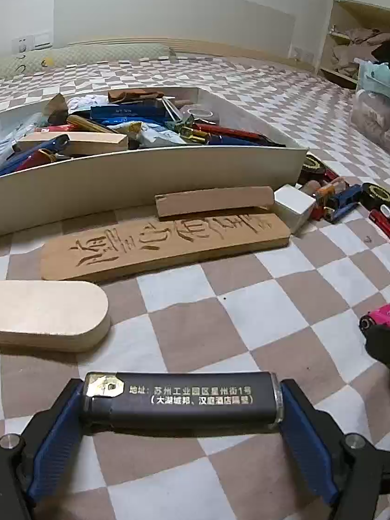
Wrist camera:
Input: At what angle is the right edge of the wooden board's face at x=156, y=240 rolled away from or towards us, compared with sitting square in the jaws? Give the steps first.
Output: Normal (right, down, forward): [0.12, -0.74, -0.67]
Line between the fingertips: [1.00, 0.01, 0.06]
Result: Away from us by 4°
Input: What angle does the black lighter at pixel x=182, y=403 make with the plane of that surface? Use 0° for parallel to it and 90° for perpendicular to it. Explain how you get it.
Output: Ends: right x=282, y=398; left x=82, y=399
Axis, left to right (right, down, forward): [1.00, 0.01, 0.07]
Other normal: [0.12, -0.74, -0.67]
Result: 4°
